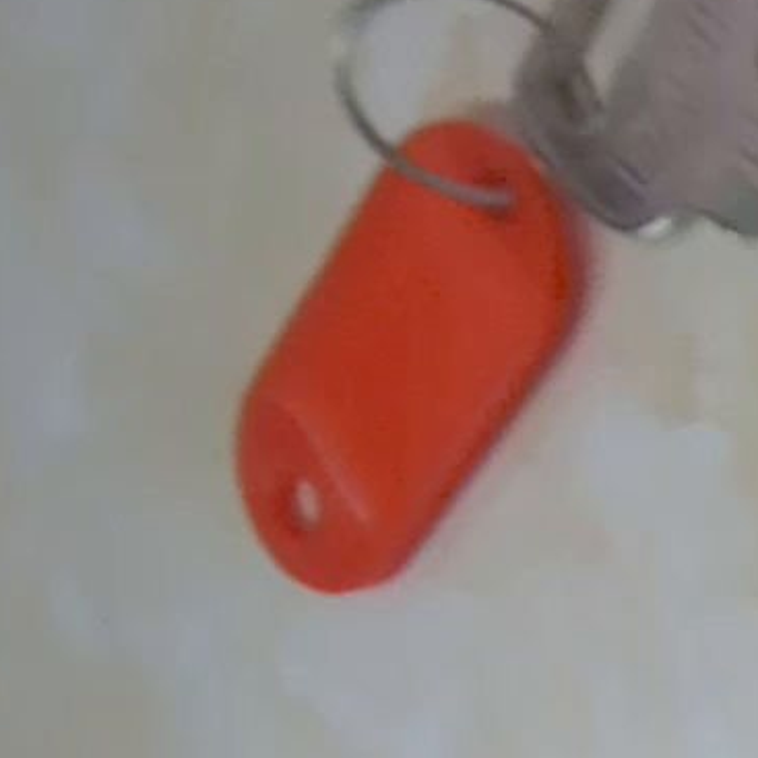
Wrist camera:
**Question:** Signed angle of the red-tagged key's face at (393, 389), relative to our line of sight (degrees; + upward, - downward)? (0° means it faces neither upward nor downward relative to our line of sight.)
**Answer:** 0

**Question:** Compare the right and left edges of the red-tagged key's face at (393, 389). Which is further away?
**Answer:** the left edge

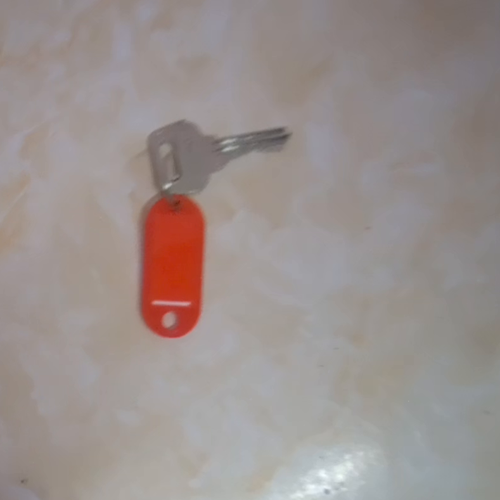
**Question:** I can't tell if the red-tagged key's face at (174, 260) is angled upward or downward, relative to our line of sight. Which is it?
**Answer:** upward

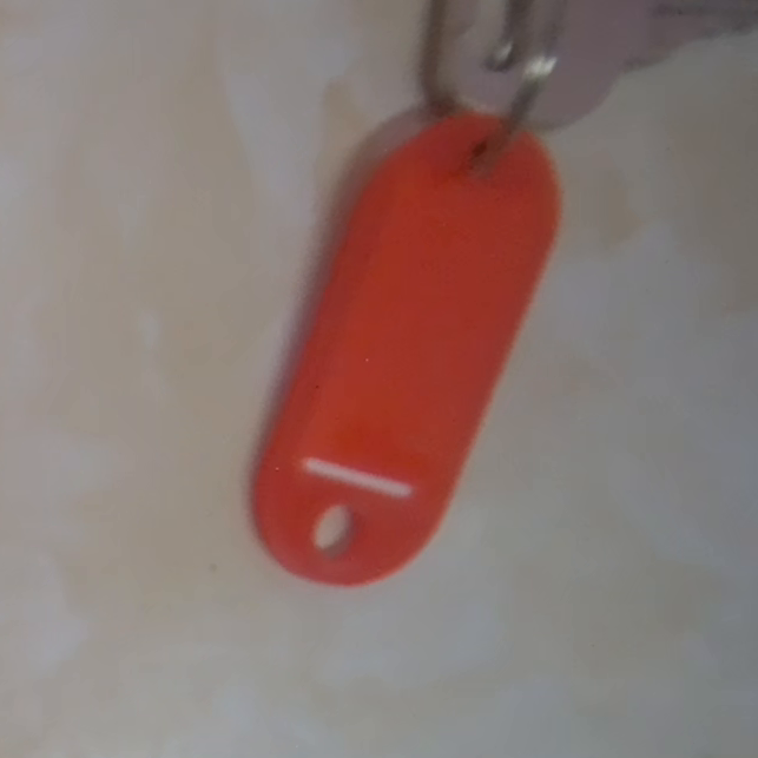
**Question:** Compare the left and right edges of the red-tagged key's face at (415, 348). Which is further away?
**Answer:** the right edge

